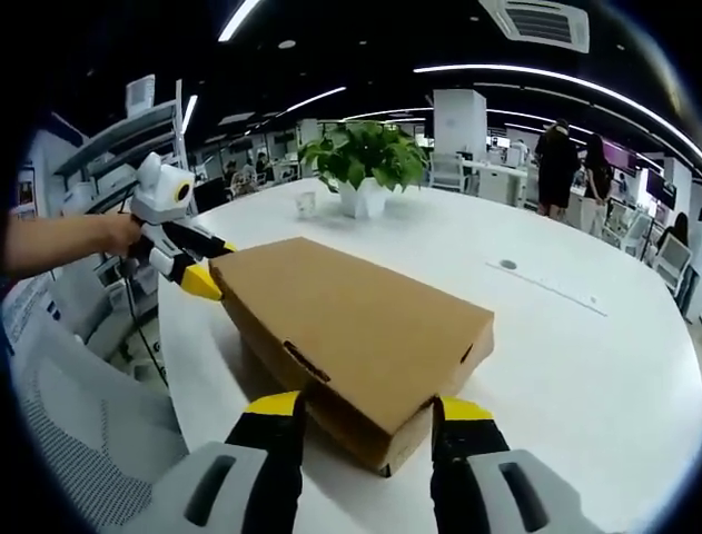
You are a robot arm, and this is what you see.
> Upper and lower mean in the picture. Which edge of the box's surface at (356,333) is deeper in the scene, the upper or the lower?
Upper.
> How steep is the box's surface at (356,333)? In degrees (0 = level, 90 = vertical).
2 degrees.
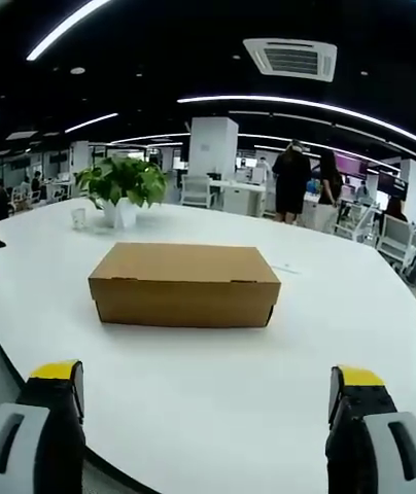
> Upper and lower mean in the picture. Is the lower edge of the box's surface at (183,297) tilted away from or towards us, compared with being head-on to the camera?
Away.
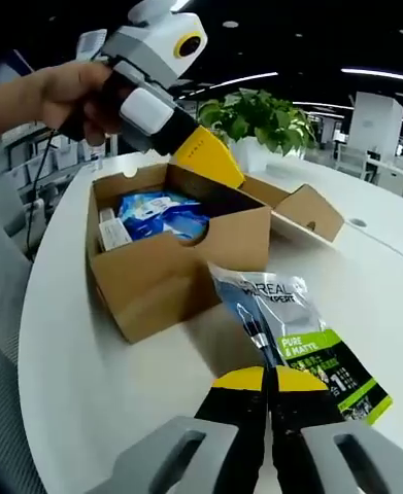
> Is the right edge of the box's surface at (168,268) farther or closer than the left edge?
Farther.
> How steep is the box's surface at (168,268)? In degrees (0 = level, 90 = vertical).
90 degrees.
